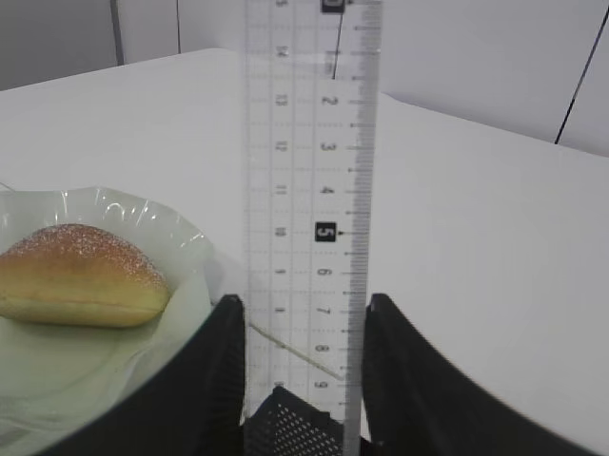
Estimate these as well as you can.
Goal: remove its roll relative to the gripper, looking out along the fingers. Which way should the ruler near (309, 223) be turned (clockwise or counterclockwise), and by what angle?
Turn it 1 degree CCW.

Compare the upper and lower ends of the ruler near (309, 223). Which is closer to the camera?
Upper.

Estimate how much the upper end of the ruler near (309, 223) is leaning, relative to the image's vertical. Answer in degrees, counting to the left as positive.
-1

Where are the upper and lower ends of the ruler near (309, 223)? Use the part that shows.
(313, 0) and (306, 453)

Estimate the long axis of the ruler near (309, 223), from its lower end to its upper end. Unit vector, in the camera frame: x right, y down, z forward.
(0.01, -0.96, -0.30)

